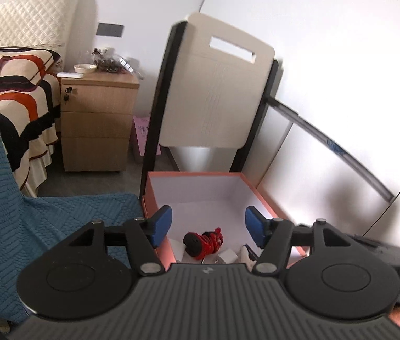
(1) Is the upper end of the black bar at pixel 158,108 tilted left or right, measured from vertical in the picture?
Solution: right
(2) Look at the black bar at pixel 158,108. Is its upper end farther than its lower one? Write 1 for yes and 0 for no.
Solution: 0
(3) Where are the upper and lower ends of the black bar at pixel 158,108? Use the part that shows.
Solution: 182,20 and 143,199
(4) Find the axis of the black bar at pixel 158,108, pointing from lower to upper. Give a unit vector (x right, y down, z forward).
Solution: [0.26, -0.82, -0.51]
